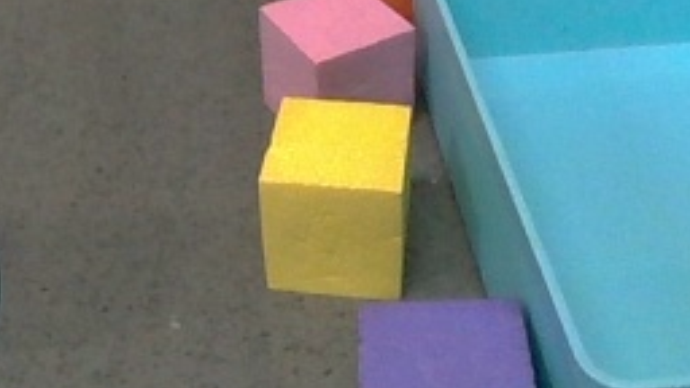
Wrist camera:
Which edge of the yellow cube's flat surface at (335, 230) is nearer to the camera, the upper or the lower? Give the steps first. Normal (right, down, forward): x=-0.14, y=0.66, z=-0.74
Result: The upper edge.
